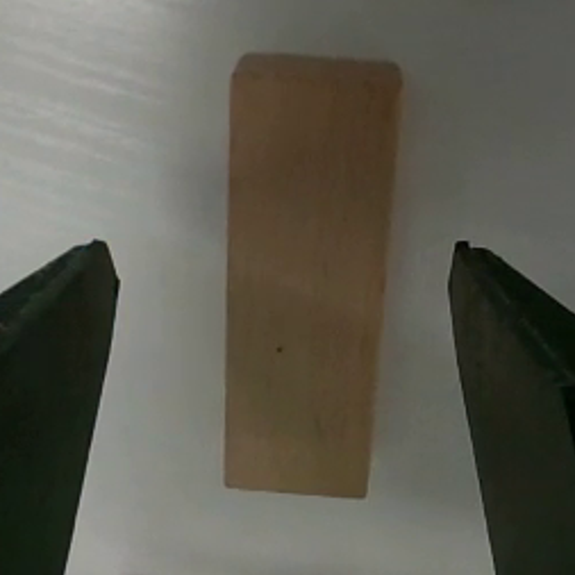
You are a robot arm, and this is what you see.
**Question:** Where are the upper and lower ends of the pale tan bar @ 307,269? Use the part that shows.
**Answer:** 318,56 and 295,494

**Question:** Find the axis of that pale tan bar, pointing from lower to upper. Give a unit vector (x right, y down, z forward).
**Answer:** [0.04, -0.87, -0.48]

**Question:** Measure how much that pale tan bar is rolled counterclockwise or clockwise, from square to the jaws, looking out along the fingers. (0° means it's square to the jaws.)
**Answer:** clockwise by 4°

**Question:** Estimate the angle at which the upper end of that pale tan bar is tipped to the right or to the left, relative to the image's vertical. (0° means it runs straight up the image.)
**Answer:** to the right by 3°

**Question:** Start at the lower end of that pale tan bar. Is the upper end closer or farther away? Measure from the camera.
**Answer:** closer

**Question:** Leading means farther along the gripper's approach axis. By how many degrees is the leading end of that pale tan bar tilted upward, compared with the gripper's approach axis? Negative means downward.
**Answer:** 61

